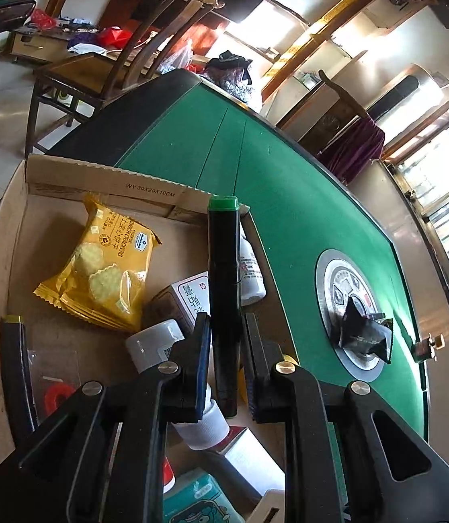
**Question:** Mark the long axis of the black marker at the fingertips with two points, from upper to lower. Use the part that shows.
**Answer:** <222, 195> and <229, 418>

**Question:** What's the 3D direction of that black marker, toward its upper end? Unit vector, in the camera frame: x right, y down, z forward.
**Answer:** (-0.03, -0.96, -0.27)

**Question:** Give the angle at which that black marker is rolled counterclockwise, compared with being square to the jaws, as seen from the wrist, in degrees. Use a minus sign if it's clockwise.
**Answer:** 3

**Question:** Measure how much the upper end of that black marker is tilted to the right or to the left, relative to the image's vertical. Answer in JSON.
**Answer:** {"direction": "left", "degrees": 2}

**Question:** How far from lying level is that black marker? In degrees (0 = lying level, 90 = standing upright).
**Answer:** 38 deg

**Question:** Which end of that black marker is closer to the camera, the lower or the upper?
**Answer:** upper

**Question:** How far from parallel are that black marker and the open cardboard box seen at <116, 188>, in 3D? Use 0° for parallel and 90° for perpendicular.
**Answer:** 73 deg

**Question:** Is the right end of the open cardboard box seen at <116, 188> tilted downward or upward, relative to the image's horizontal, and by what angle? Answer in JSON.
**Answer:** {"direction": "down", "degrees": 12}

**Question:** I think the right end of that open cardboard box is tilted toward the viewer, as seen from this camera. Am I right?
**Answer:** no

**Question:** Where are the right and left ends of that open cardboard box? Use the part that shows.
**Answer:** <208, 210> and <25, 171>

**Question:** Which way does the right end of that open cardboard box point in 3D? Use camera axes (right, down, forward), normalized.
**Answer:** (0.74, 0.09, 0.66)

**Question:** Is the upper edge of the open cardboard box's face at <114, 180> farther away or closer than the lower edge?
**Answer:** closer

